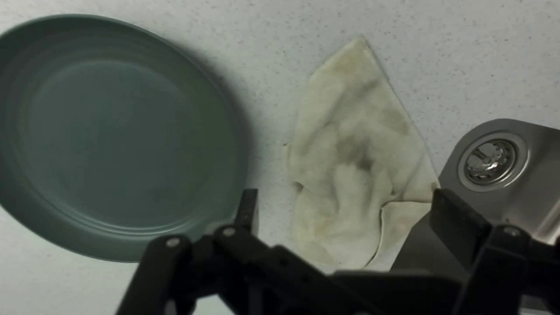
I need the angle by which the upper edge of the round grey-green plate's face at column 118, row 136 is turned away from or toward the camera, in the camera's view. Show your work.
Normal (right, down, forward): x=0.04, y=0.43, z=-0.90
Result: 24 degrees toward.

